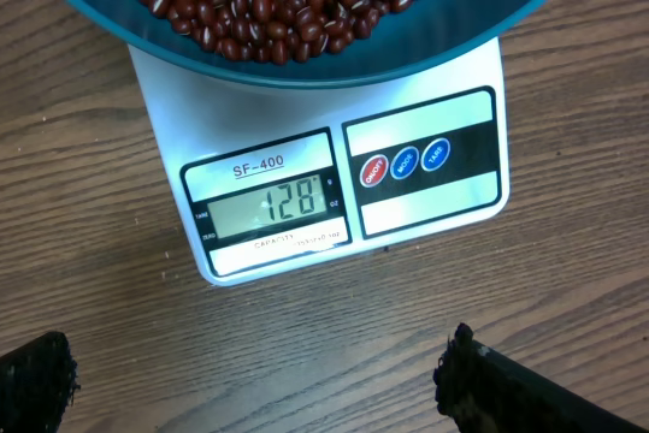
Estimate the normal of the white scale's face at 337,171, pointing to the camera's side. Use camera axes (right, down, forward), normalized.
[0.19, 0.29, -0.94]

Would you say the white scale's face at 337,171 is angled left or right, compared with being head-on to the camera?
Right

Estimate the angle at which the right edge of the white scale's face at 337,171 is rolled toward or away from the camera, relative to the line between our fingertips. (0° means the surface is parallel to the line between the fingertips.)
Away from the camera by 3°

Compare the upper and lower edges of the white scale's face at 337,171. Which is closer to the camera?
The upper edge

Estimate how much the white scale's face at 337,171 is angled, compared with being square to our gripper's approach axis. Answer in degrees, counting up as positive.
9

